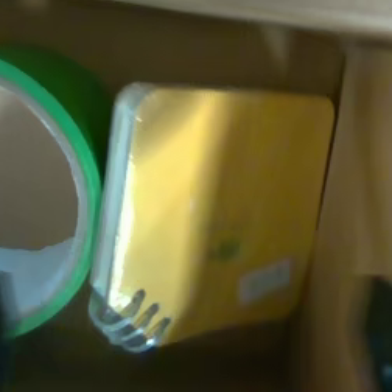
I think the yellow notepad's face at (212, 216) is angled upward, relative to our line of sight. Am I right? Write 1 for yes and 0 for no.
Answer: 0
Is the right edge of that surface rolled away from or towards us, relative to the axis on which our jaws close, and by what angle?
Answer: Away from us by 34 degrees.
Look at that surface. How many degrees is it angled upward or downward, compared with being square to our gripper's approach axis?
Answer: Upward by 13 degrees.
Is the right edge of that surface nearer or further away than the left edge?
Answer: Further away.
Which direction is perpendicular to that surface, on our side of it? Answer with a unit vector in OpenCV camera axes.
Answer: x=0.56, y=0.30, z=-0.77
